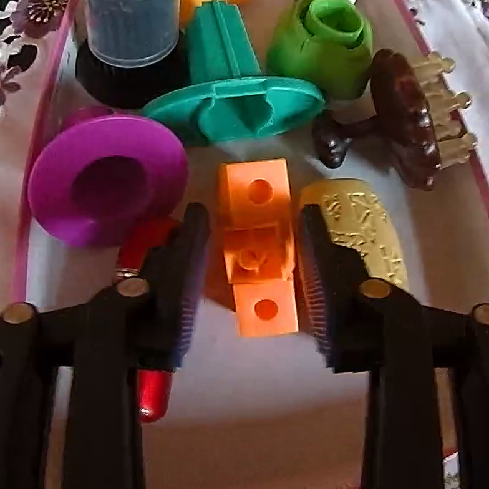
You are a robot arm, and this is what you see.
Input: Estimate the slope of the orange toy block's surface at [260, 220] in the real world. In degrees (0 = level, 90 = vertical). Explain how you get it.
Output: Normal (right, down, forward): [0.08, 0.10, -0.99]
Up: [0.14, -0.26, -0.95]
Result: 21 deg.
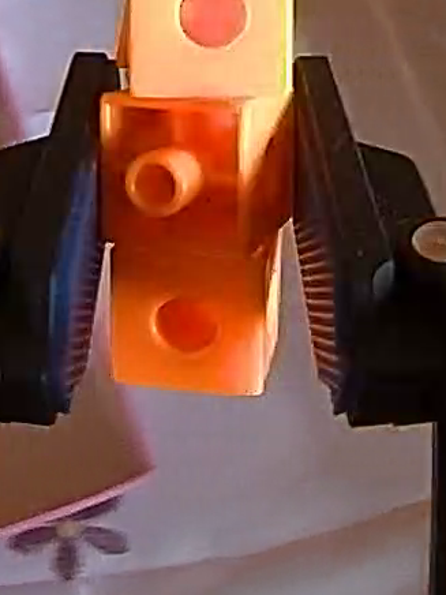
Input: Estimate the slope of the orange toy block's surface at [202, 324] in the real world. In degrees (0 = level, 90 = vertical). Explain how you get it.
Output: Normal (right, down, forward): [-0.02, 0.49, -0.87]
Up: [0.19, -0.27, -0.95]
Result: 46 deg.
